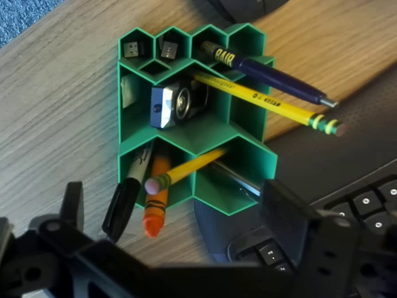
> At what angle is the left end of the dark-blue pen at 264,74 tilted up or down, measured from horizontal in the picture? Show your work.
Ends: left 200,45; right 336,106
Result: 24 deg up
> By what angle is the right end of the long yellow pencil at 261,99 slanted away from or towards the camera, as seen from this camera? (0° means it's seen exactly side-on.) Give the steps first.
Ends: right 344,132; left 190,71
Axis, left to right (right, down, forward): [0.58, 0.42, -0.69]
Result: 42 deg towards the camera
